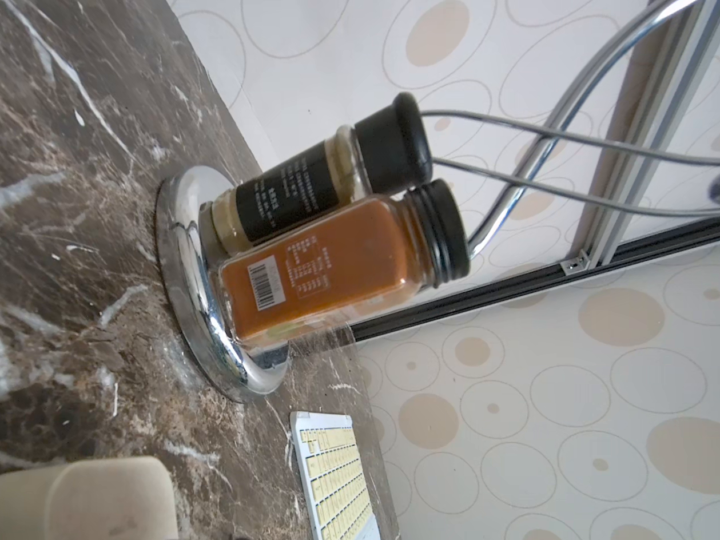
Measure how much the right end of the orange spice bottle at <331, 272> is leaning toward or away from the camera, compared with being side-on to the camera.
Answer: toward by 4 degrees
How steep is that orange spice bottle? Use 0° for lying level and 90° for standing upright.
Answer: 87 degrees
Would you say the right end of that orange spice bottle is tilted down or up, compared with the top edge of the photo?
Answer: up
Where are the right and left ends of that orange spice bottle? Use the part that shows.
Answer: <462, 223> and <225, 313>
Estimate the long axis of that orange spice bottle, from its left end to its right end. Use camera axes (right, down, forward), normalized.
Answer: x=0.95, y=-0.32, z=-0.01
